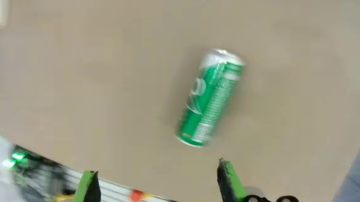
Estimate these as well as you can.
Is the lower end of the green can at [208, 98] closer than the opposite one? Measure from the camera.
No.

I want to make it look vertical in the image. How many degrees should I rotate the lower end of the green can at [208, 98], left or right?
Turn it 23° right.

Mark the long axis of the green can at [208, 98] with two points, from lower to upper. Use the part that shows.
[188, 144] and [227, 51]

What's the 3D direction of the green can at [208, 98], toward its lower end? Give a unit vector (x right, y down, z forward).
[-0.34, 0.89, 0.30]

